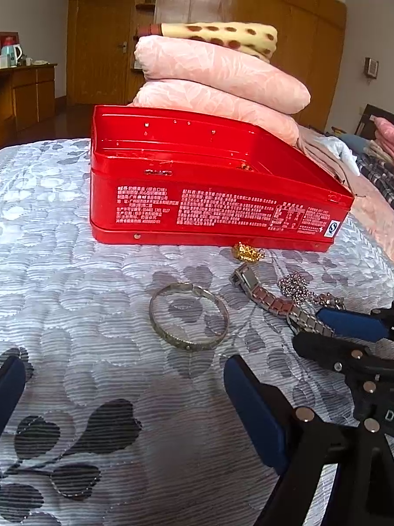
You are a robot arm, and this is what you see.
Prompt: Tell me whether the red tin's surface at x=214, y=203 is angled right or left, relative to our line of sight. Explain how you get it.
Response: Normal (right, down, forward): x=0.27, y=0.67, z=-0.69
Result: right

